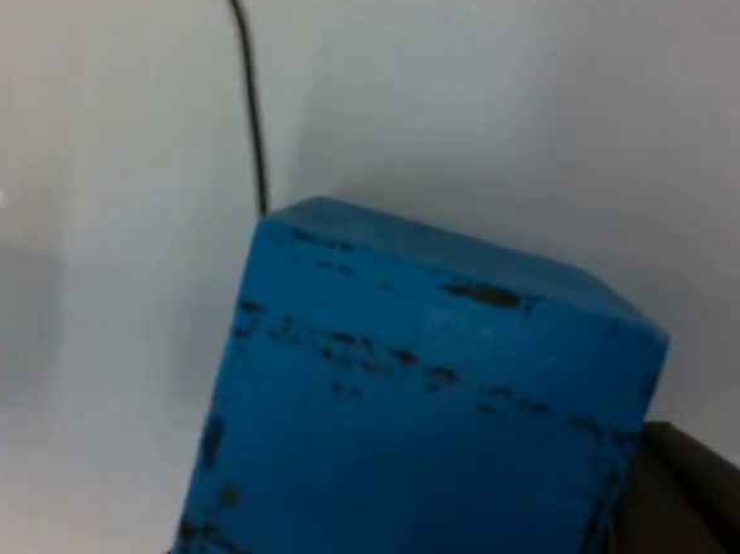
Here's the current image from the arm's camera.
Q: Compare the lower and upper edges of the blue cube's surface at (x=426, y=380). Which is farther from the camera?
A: The lower edge
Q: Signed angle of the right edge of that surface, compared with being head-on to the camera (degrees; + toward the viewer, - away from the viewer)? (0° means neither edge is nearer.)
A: 3
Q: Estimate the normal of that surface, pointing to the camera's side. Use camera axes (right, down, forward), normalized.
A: x=-0.11, y=0.17, z=-0.98
